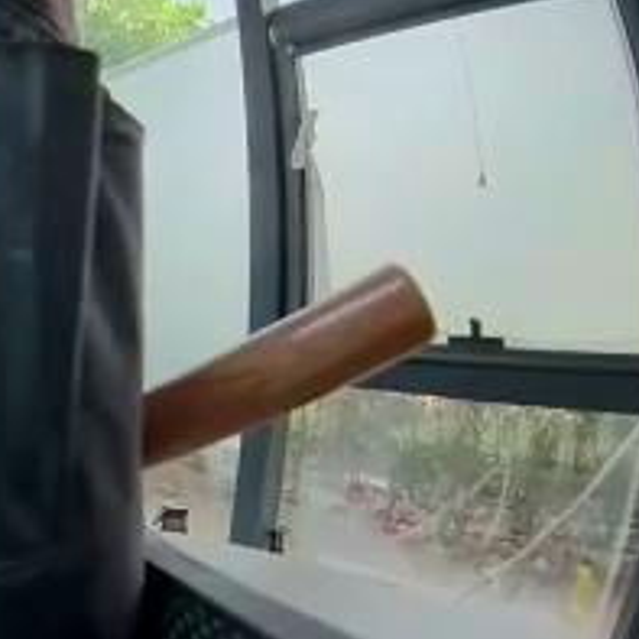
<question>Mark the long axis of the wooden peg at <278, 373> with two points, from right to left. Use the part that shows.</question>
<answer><425, 294> and <136, 438></answer>
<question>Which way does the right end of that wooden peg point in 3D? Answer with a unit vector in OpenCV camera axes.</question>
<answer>[0.88, -0.48, 0.00]</answer>
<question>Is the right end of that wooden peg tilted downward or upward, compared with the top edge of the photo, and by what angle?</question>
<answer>26 deg up</answer>
